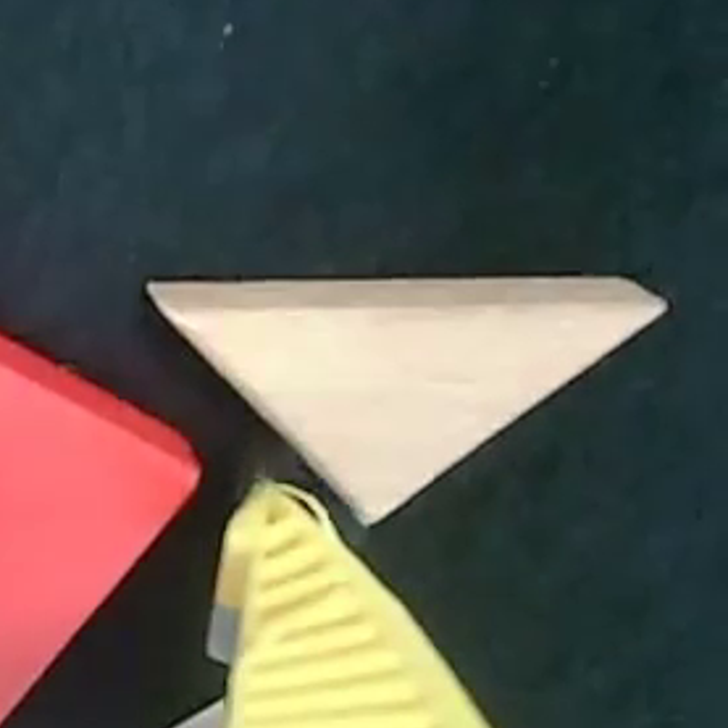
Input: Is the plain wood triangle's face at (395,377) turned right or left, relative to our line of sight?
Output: right
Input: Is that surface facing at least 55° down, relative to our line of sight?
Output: no
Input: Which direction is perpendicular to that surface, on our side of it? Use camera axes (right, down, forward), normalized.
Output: (0.35, 0.46, -0.82)
